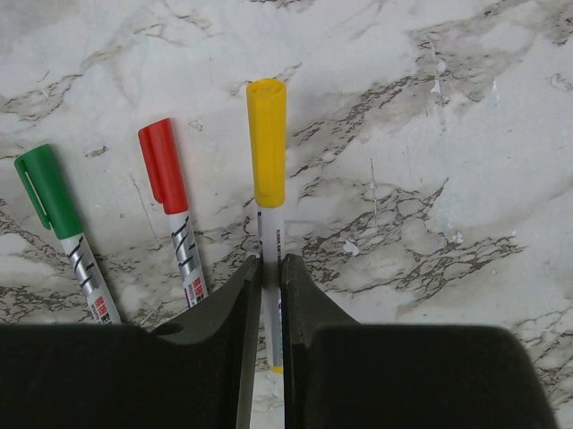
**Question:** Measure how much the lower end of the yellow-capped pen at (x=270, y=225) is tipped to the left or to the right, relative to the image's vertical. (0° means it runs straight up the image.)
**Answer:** 1 degree to the right

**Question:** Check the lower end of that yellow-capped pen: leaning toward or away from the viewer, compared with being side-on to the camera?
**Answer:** Away from the viewer

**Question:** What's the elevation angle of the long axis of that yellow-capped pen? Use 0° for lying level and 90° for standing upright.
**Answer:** 26 degrees

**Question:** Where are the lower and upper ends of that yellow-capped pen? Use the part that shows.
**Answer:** (x=273, y=372) and (x=267, y=79)

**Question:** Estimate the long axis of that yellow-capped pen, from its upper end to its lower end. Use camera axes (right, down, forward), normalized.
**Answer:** [-0.01, 0.80, 0.60]

